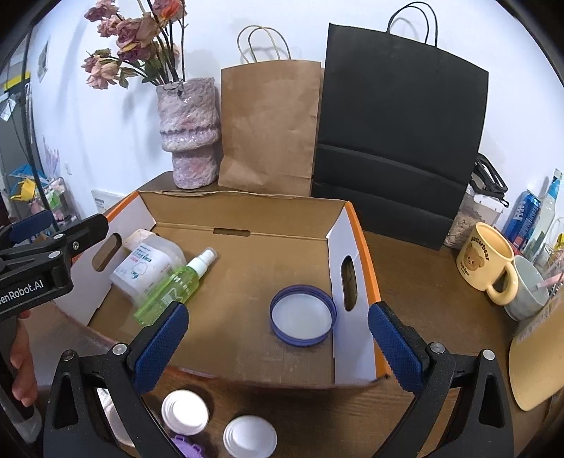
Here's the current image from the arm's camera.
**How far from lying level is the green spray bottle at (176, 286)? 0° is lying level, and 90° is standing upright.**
6 deg

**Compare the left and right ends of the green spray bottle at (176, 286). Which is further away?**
the right end

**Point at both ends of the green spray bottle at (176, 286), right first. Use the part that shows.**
(216, 251) and (137, 321)

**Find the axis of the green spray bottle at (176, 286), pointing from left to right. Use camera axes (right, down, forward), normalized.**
x=0.42, y=-0.45, z=0.79

